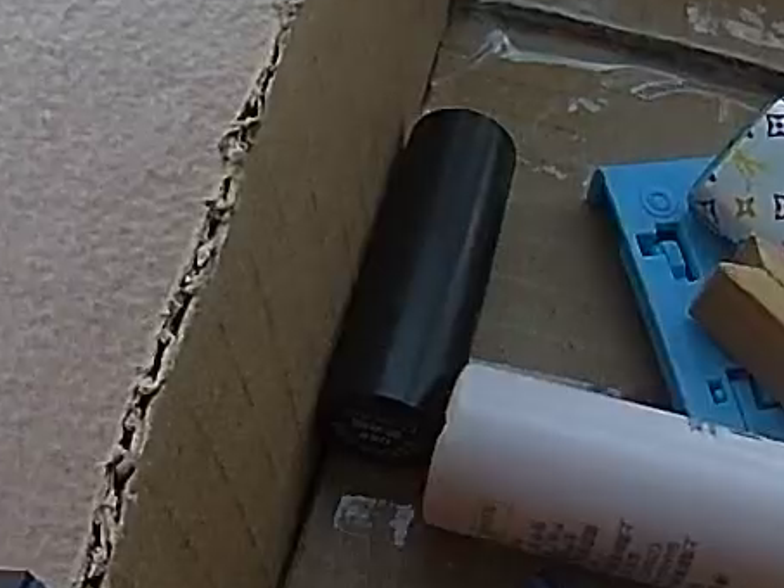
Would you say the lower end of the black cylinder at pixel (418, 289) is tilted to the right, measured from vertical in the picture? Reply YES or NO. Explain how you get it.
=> Ends: lower (363, 469); upper (470, 109)
Result: NO
